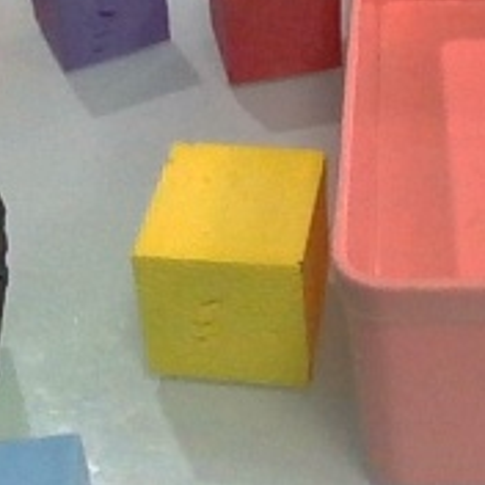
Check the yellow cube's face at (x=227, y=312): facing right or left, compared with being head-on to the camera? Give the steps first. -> Normal (right, down, forward): (-0.16, 0.71, -0.68)
Result: Left
